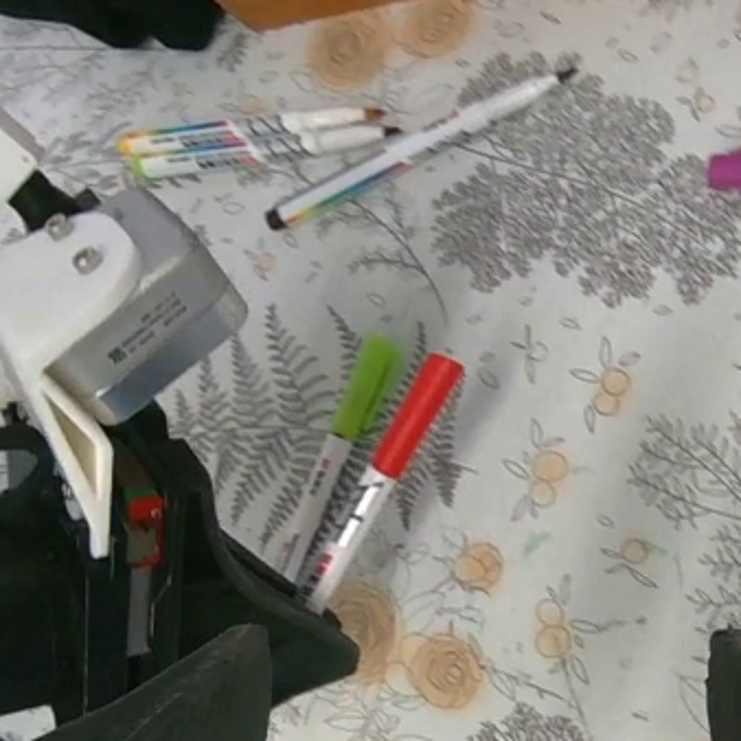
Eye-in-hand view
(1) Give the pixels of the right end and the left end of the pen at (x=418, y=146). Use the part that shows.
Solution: (x=573, y=66) and (x=269, y=225)
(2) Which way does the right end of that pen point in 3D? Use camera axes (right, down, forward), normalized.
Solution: [0.83, -0.37, -0.41]
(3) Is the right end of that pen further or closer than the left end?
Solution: Closer
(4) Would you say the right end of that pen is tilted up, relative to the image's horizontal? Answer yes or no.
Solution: Yes
